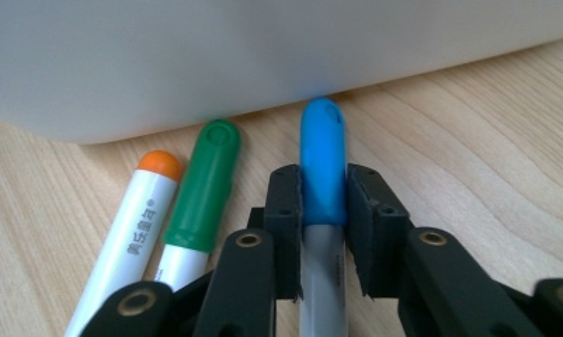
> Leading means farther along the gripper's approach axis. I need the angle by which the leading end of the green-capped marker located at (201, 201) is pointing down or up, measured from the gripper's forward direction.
54° up
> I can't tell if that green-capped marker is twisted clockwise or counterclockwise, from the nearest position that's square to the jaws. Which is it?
Clockwise
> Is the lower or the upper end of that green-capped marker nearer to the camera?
The lower end
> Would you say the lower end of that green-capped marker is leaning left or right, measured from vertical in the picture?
Left
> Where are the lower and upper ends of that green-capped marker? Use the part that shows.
(176, 290) and (224, 120)
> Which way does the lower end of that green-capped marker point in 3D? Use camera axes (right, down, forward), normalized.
(-0.19, 0.93, -0.31)
